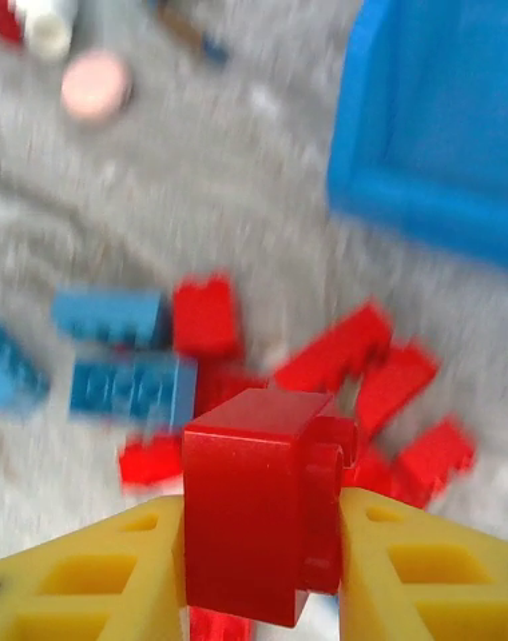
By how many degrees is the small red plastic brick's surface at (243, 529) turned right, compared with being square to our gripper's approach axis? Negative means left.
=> -16
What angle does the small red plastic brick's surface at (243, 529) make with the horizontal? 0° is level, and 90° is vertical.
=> 19°
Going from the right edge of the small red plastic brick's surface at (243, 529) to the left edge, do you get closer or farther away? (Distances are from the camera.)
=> farther away
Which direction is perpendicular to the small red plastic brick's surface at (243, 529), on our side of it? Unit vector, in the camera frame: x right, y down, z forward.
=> x=-0.26, y=0.02, z=-0.97
